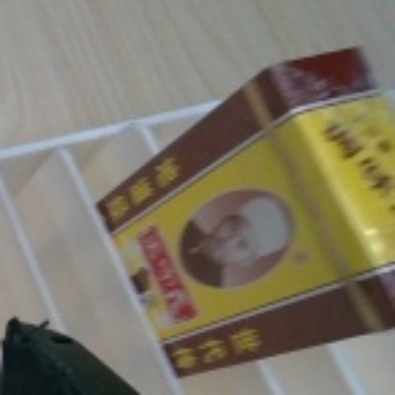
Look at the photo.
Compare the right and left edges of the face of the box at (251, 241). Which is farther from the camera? left
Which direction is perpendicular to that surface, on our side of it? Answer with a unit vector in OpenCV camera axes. (-0.69, 0.16, -0.71)
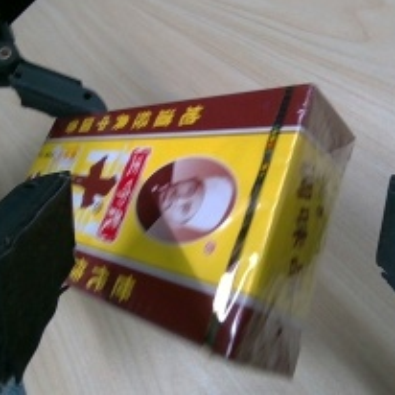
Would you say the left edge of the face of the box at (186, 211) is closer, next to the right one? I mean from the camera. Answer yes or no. no
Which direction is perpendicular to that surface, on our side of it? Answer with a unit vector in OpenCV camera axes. (-0.60, -0.36, -0.71)
